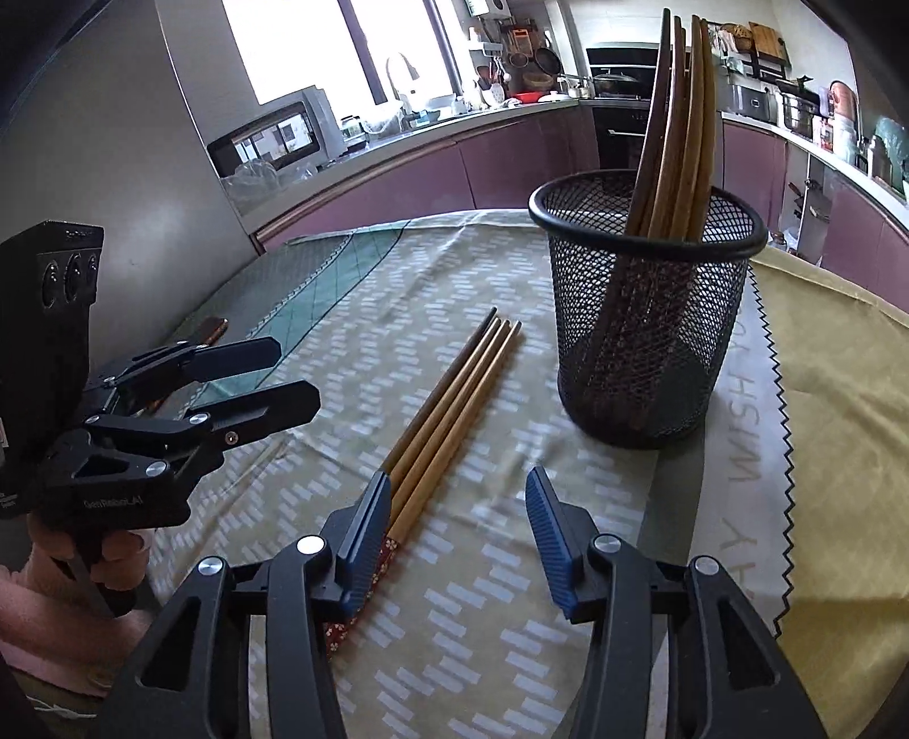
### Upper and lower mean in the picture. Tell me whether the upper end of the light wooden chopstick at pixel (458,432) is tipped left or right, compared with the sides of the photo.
right

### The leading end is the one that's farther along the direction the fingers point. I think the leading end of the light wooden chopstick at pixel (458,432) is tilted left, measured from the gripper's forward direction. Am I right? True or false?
false

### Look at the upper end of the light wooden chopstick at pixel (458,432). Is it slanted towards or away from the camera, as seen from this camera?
away

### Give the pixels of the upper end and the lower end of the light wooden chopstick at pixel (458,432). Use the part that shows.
(521,323) and (393,540)

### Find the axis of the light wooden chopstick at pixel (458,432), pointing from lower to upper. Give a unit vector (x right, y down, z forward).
[0.46, -0.68, 0.57]

